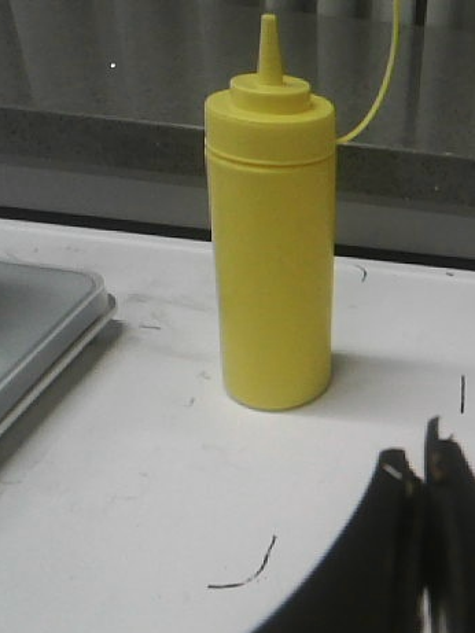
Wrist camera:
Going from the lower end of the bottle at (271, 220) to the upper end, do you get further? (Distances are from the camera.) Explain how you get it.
Ends: upper (263, 14); lower (278, 409)
Axis, lower to upper (right, down, forward): [-0.06, -0.88, -0.48]
Result: no
